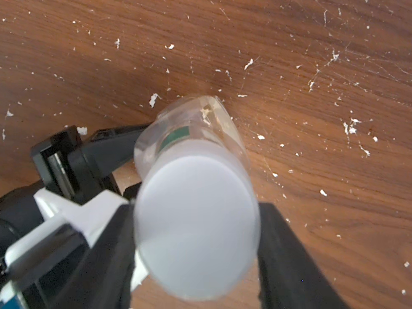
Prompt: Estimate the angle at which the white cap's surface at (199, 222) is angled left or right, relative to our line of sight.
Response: 0°

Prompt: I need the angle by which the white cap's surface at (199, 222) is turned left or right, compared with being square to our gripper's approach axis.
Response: left by 3°

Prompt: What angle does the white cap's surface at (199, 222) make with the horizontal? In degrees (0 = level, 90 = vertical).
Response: 6°

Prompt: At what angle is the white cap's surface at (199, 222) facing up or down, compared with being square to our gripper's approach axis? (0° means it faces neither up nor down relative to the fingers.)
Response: up by 25°

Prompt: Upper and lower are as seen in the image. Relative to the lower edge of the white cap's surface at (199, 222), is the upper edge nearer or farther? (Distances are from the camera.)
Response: nearer

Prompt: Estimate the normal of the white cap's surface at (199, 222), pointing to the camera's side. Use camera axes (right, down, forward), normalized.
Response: (0.03, 0.33, -0.94)

